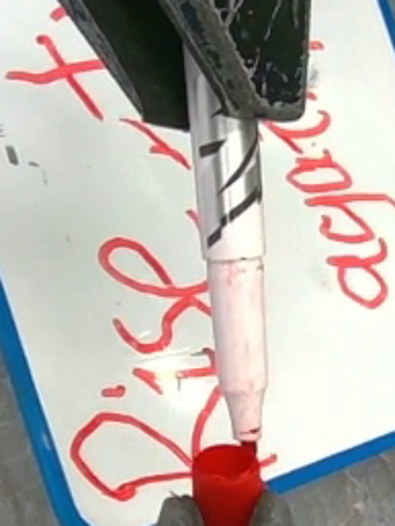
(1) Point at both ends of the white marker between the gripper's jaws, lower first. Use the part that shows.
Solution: (249, 441) and (213, 53)
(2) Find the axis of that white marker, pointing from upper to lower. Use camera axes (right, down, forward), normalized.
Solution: [0.10, 0.98, 0.16]
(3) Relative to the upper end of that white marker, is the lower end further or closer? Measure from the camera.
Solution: Further.
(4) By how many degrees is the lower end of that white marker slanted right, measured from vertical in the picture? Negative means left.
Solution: 5
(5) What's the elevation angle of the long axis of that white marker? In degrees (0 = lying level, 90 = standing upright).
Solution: 16°.
